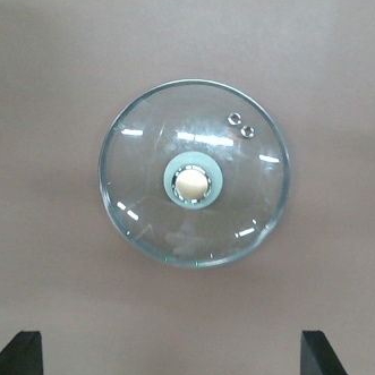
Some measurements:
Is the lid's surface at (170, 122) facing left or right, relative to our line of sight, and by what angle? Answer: Left by 6 deg
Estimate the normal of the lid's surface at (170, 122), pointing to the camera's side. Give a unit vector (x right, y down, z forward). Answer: x=-0.06, y=0.22, z=-0.97
